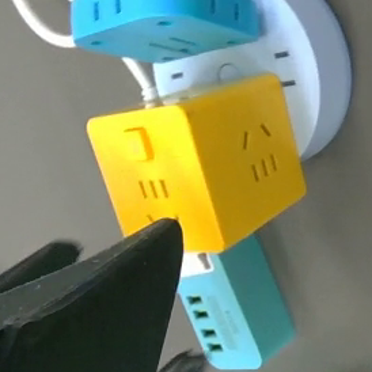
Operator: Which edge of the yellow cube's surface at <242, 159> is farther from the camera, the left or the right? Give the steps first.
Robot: Normal (right, down, forward): [0.65, -0.02, -0.76]
Result: Right
